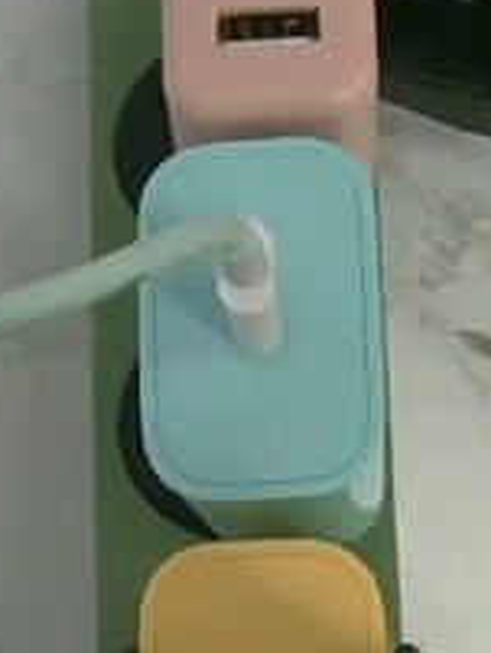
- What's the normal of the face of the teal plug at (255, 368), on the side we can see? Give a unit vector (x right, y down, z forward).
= (-0.10, -0.40, -0.91)
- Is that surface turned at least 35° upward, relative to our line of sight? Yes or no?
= No
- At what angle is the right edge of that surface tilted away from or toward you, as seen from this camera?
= Toward by 6°
